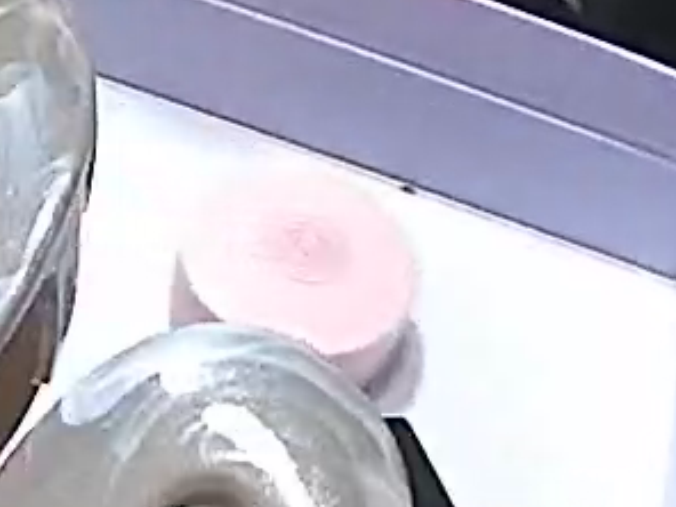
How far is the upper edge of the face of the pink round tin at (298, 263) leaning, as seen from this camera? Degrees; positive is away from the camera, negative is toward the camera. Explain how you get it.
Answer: Normal (right, down, forward): [0.24, -0.59, -0.77]
Result: 37
